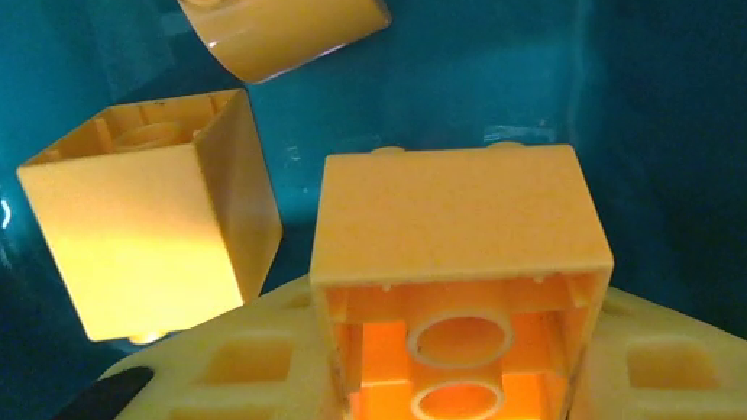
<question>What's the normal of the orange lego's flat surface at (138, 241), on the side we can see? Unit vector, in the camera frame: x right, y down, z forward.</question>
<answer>x=-0.07, y=0.50, z=-0.86</answer>
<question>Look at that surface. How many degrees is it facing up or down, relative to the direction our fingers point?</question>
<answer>7 deg up.</answer>
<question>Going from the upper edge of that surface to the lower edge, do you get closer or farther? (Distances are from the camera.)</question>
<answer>Farther.</answer>
